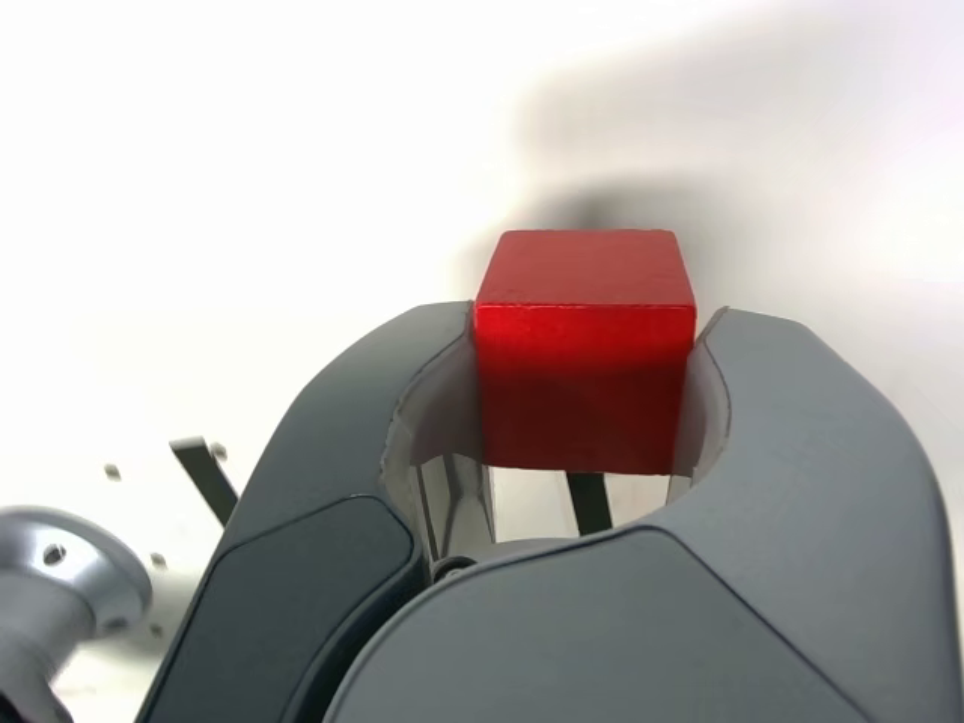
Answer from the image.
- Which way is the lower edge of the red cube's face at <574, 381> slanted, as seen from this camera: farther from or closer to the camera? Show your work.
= Normal (right, down, forward): x=-0.16, y=0.49, z=-0.86
Result: farther from the camera
